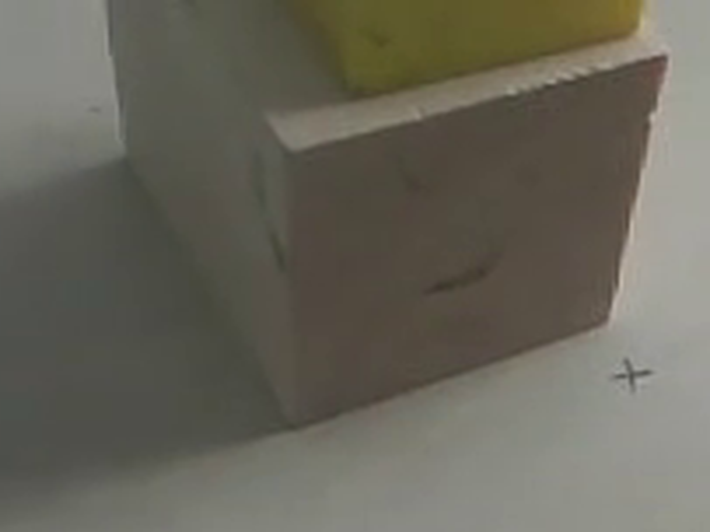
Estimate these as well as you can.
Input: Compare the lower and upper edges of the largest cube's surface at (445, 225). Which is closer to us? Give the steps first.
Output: Normal (right, down, forward): x=0.43, y=0.70, z=-0.57
Result: The upper edge
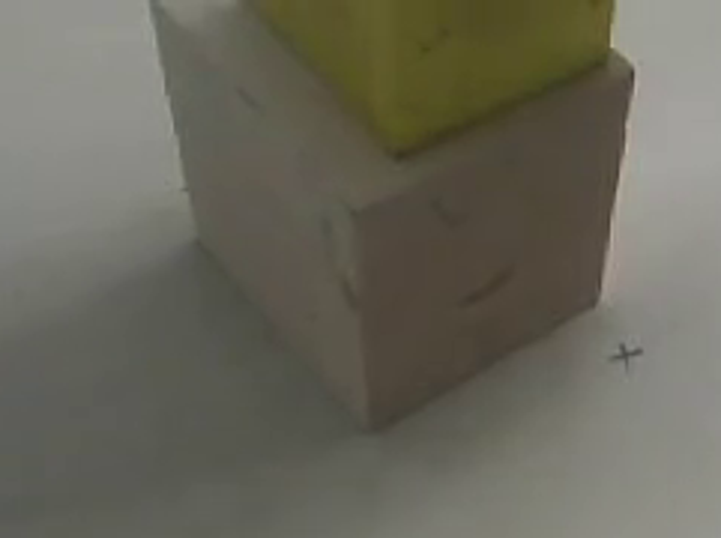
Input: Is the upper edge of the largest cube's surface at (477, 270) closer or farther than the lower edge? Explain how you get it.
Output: Normal (right, down, forward): x=0.50, y=0.64, z=-0.58
Result: Closer
